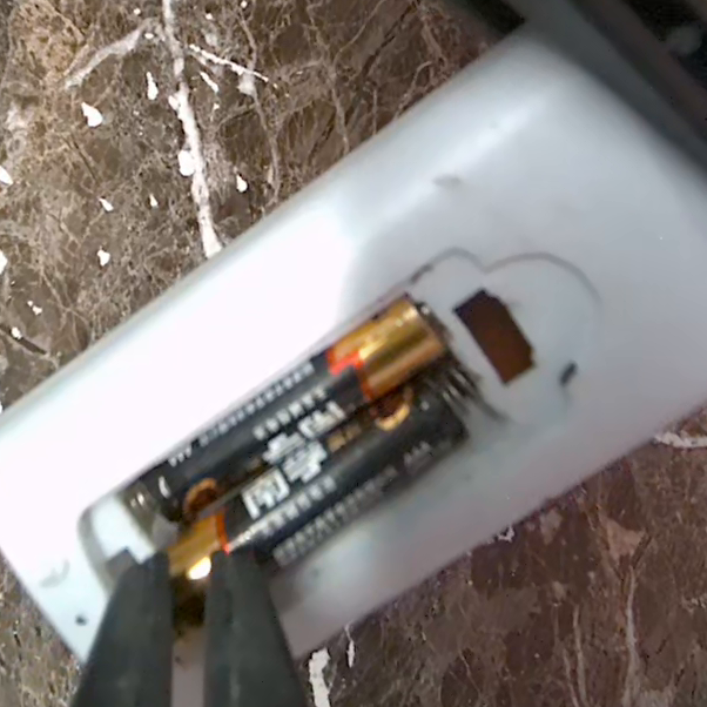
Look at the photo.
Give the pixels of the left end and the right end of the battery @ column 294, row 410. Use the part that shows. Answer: column 155, row 502 and column 432, row 319
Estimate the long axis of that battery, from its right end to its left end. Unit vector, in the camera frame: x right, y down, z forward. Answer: x=-0.84, y=0.53, z=0.13
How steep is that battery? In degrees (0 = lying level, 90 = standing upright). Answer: 25 degrees
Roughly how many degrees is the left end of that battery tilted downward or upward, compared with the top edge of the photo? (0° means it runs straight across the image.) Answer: downward by 33 degrees
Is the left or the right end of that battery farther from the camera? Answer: the left end
